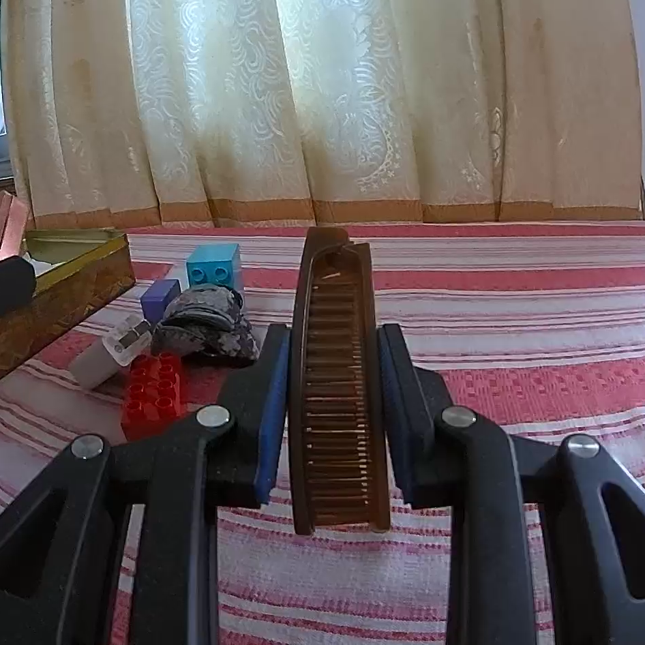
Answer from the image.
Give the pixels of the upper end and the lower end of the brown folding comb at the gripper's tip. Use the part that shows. (332,226) and (339,533)
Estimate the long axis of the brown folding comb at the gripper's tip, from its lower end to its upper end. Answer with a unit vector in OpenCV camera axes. (0.00, -0.83, 0.56)
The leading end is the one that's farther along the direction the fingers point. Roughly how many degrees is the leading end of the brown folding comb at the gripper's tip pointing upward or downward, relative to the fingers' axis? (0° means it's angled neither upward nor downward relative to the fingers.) 28 degrees upward
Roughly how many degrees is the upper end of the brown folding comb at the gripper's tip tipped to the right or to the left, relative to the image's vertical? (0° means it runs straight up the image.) 1 degree to the left
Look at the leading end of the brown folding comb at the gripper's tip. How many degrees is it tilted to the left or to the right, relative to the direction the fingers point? 1 degree to the left
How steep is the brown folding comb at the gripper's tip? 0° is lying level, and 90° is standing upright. 29 degrees
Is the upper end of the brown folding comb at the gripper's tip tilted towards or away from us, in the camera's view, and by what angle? 30 degrees away from us
